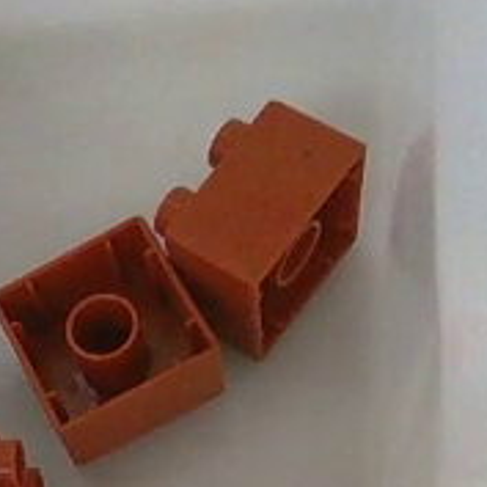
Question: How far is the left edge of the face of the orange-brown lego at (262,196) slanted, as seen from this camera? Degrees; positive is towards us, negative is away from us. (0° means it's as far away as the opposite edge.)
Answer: -1

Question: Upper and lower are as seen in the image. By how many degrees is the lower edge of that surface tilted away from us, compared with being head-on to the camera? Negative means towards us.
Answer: -31

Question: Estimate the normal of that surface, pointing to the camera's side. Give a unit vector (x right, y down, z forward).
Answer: [-0.03, -0.47, -0.88]

